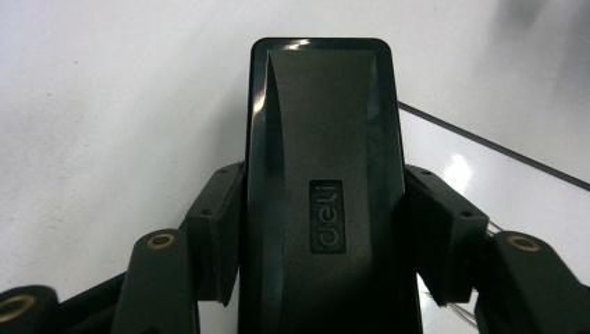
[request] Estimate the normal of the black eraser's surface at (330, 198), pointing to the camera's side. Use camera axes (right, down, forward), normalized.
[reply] x=0.01, y=-0.31, z=-0.95
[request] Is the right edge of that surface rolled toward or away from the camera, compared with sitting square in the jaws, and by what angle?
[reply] away from the camera by 1°
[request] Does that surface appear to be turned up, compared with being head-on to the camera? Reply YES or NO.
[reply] YES
